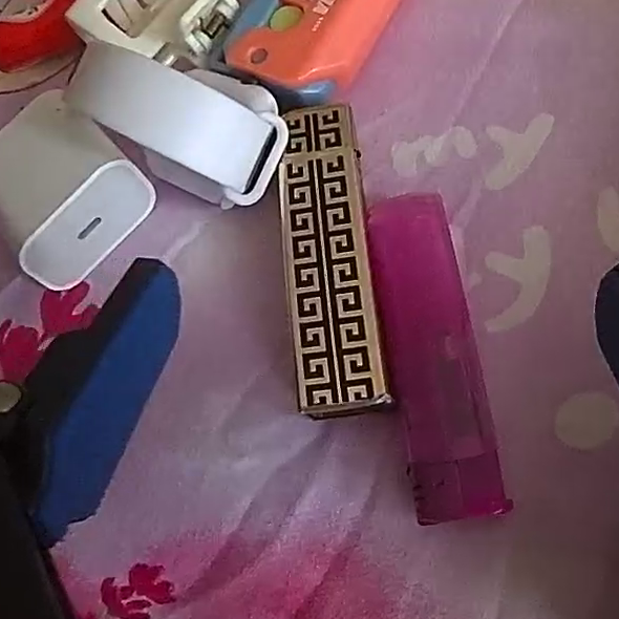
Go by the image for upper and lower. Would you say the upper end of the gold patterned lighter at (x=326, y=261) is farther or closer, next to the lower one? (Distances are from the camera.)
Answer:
farther
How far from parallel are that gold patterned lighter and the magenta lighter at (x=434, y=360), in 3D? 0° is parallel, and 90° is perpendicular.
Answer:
5°
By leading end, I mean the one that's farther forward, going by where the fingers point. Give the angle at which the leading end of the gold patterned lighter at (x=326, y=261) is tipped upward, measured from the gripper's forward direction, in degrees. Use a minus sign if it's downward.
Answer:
39
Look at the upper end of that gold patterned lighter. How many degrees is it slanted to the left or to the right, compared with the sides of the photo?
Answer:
5° left
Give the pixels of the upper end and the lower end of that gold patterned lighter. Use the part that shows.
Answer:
(x=314, y=105) and (x=341, y=417)
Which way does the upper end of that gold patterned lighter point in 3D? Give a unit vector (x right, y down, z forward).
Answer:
x=-0.07, y=-0.95, z=0.30
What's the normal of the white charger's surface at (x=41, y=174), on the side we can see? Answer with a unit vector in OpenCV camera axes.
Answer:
x=-0.25, y=-0.29, z=-0.92
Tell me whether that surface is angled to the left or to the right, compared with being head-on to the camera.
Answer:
left
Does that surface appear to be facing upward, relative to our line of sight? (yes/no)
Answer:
yes
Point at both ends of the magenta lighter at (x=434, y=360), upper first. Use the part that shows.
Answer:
(x=396, y=196) and (x=471, y=523)
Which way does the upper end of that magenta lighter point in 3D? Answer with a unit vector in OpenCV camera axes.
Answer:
x=-0.13, y=-0.93, z=0.35
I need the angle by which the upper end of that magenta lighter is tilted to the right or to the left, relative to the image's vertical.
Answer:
13° left
